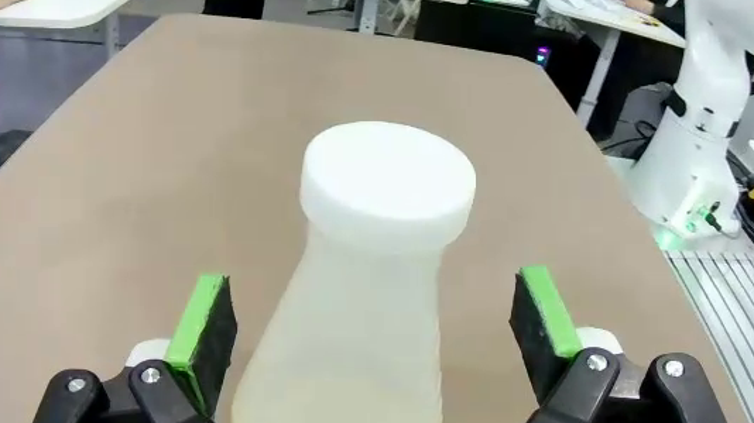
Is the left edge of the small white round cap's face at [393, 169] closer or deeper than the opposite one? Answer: Closer
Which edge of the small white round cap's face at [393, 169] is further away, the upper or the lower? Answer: Upper
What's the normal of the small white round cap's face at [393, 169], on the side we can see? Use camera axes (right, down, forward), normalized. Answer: x=0.16, y=-0.77, z=-0.62
